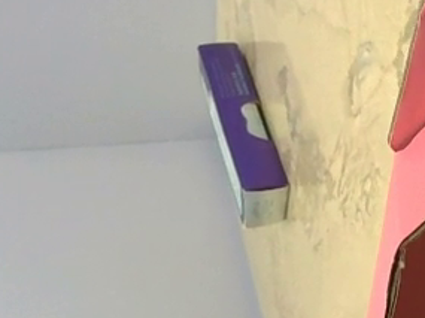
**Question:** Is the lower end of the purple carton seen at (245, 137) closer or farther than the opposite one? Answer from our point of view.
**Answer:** Closer

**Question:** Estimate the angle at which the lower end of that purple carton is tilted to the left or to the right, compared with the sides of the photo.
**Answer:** Right by 16°

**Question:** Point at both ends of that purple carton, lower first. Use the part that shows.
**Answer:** (270, 223) and (217, 42)

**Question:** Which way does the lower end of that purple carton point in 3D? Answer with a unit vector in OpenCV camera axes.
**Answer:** x=0.17, y=0.73, z=-0.67

